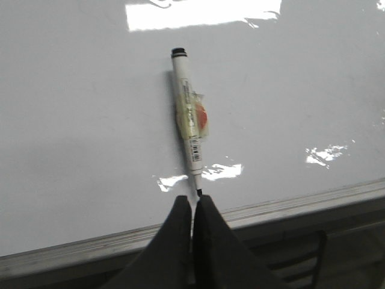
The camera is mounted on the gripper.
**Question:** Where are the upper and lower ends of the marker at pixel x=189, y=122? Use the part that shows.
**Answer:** x=179, y=47 and x=200, y=195

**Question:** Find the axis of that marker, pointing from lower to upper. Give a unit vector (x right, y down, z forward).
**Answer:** [-0.14, -0.99, -0.04]

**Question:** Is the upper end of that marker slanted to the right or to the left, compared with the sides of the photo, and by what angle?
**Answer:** left by 8°

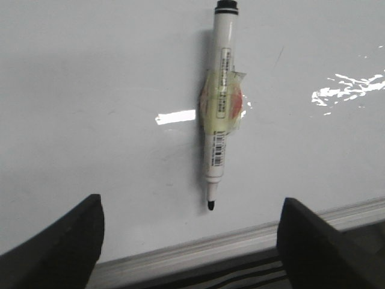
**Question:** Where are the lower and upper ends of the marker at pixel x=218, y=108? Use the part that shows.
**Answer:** x=211, y=209 and x=227, y=0

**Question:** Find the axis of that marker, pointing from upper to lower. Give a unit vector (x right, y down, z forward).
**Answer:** [-0.06, 0.97, 0.22]

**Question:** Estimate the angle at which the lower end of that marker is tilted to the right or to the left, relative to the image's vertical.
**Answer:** left by 5°

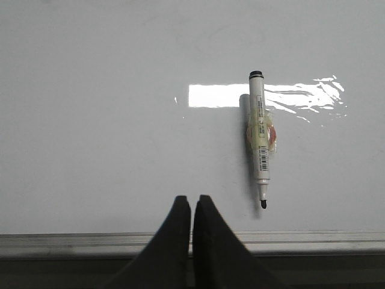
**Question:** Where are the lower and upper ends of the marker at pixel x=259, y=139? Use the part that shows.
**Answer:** x=263, y=208 and x=255, y=71

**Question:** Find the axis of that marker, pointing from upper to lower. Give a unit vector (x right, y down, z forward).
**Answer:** [-0.01, 0.97, -0.25]

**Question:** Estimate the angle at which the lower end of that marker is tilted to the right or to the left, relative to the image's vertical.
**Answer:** right by 3°

